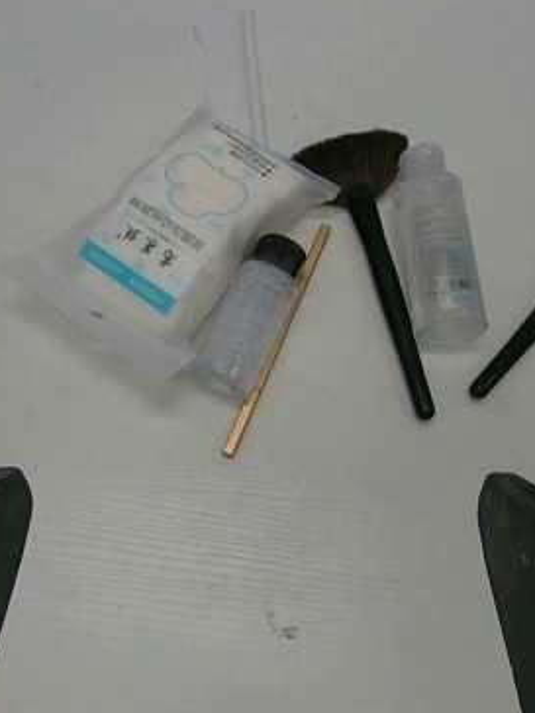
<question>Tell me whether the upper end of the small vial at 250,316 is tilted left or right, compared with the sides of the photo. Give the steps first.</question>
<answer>Ends: upper 286,238; lower 213,392
Result: Right</answer>
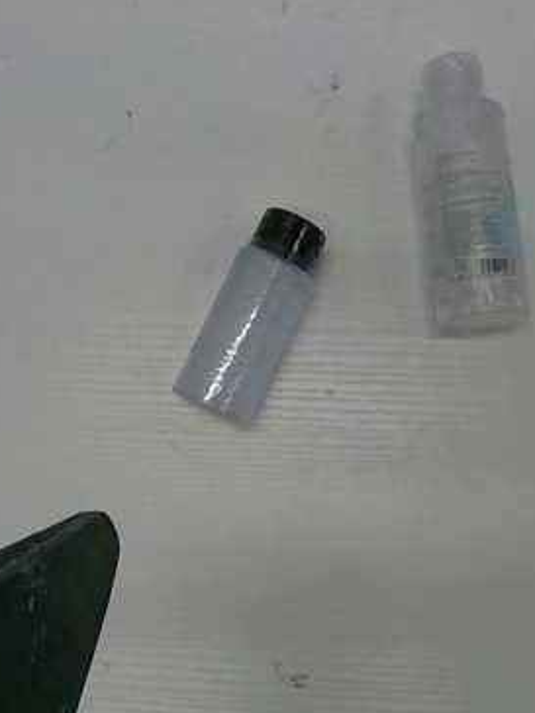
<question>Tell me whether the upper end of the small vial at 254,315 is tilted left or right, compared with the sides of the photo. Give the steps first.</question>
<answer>Ends: upper 301,217; lower 209,410
Result: Right</answer>
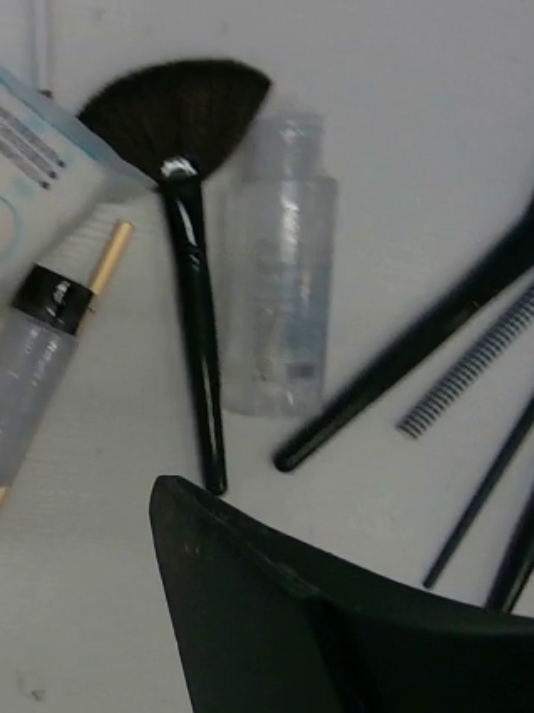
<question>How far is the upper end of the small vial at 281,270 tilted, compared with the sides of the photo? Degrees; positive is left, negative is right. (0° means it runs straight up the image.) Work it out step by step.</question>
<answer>Ends: upper 289,111; lower 272,416
Result: -3</answer>
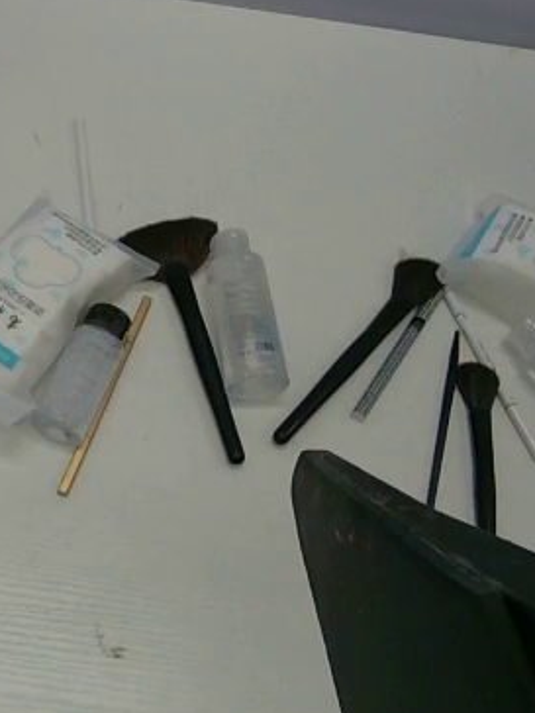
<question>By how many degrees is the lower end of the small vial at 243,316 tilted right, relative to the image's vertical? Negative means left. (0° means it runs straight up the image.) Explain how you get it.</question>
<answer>Ends: lower 260,401; upper 225,230
Result: 11</answer>
